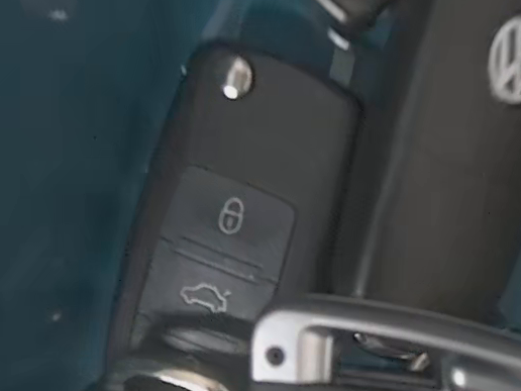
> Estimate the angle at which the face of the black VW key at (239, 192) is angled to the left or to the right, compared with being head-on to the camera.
To the left by 11 degrees
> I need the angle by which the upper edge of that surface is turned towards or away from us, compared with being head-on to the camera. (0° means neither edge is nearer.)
Away from us by 1 degree
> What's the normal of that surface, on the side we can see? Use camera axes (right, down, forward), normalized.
x=-0.16, y=-0.02, z=-0.99
